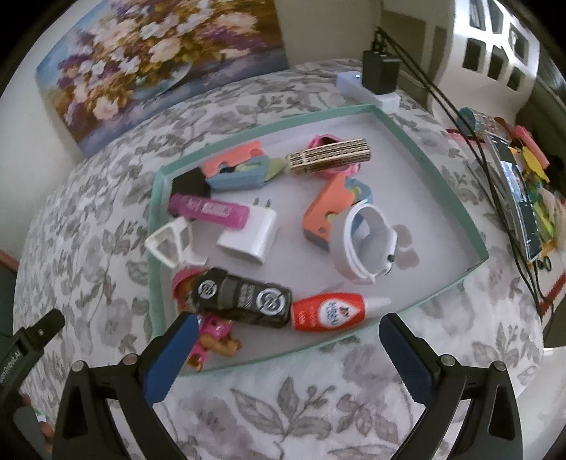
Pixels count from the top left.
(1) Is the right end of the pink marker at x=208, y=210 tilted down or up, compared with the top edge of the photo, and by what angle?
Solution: Down by 12°.
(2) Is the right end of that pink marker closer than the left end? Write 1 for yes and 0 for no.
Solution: 1
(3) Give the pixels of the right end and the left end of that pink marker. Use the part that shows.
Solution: x=248, y=219 and x=169, y=202
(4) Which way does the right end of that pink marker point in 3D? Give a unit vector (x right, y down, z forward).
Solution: x=0.95, y=0.23, z=-0.22
